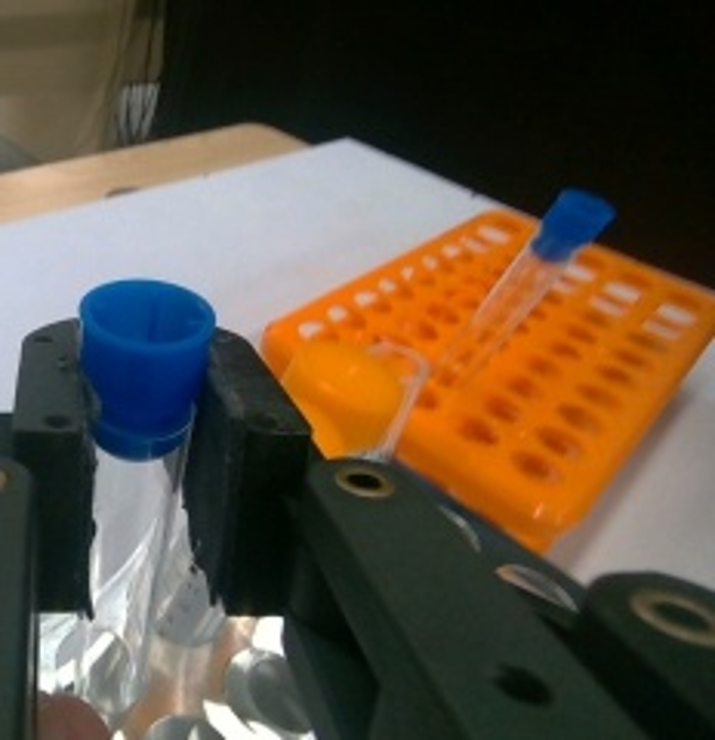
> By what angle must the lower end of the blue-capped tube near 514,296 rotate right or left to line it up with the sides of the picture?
turn it right by 39°
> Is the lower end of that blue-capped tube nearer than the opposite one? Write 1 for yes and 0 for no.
0
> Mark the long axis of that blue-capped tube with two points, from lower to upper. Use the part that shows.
445,384 and 594,197
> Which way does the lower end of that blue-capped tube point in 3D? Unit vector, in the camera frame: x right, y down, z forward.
[-0.39, 0.67, 0.63]
